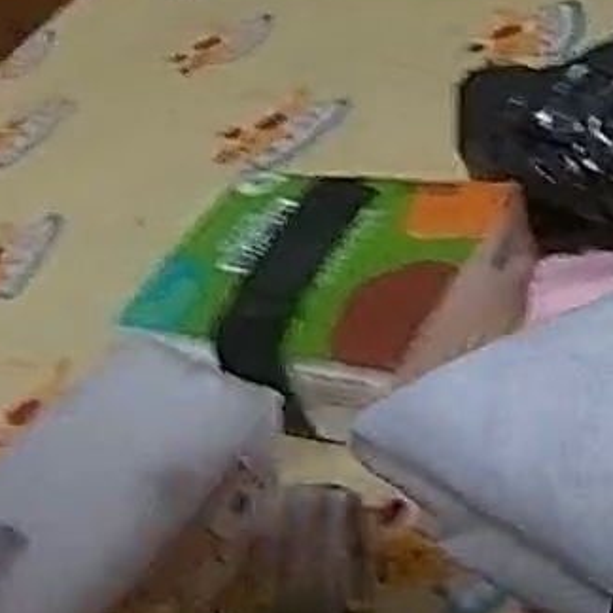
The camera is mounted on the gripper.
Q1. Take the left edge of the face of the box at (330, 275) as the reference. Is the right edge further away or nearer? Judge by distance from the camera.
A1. nearer

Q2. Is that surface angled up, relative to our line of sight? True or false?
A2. true

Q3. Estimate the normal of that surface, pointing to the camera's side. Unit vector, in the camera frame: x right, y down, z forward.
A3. [-0.36, -0.72, -0.60]

